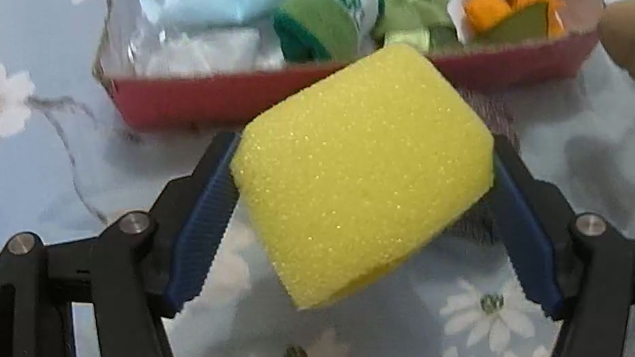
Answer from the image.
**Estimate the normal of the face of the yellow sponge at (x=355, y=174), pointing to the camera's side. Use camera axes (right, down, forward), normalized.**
[-0.09, -0.30, -0.95]

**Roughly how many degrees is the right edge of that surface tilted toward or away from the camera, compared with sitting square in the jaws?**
1 degree toward.

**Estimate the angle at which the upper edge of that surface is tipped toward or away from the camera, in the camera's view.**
18 degrees away.

